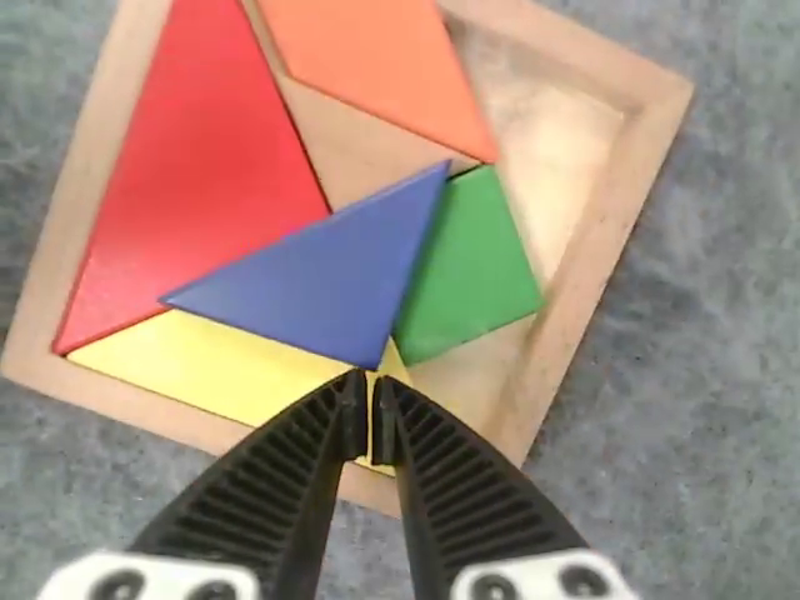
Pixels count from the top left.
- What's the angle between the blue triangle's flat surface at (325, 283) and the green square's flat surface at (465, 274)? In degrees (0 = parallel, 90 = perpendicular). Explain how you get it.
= Normal (right, down, forward): x=0.01, y=0.11, z=-0.99
Other normal: x=0.06, y=0.14, z=-0.99
Result: 3°
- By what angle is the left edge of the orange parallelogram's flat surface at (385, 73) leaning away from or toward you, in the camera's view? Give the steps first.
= Normal (right, down, forward): x=0.05, y=0.17, z=-0.98
Result: toward by 2°
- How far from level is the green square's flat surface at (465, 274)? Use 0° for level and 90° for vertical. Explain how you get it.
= Normal (right, down, forward): x=0.06, y=0.14, z=-0.99
Up: x=0.08, y=0.16, z=-0.98
Result: 2°
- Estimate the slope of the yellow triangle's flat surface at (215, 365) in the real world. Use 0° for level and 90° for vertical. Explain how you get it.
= Normal (right, down, forward): x=0.05, y=0.12, z=-0.99
Up: x=0.08, y=0.16, z=-0.98
Result: 3°
